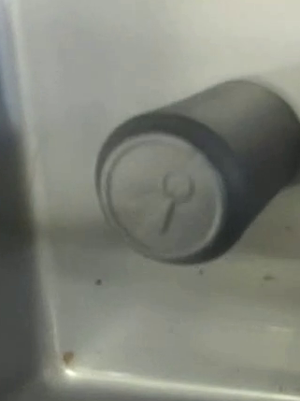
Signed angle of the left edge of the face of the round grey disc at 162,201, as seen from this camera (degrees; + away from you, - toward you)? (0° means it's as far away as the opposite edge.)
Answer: 24
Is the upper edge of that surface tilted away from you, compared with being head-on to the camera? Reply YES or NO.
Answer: NO
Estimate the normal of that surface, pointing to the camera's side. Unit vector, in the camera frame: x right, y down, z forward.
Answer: x=-0.40, y=0.30, z=-0.87
